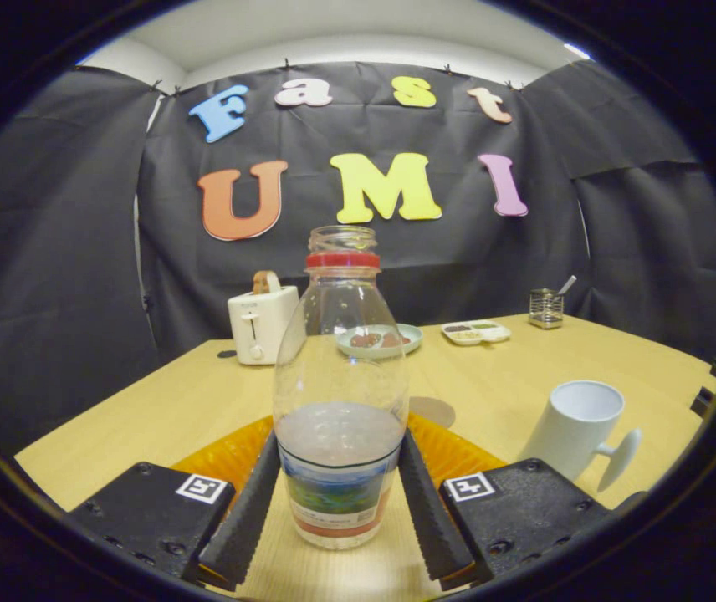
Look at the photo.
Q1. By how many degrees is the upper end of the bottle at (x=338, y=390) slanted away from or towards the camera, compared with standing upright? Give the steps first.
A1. Ends: upper (x=348, y=226); lower (x=326, y=548)
Axis, lower to upper (right, down, forward): [0.05, -0.99, 0.13]
Up: [-0.08, -0.98, -0.16]
Result: 15 degrees away.

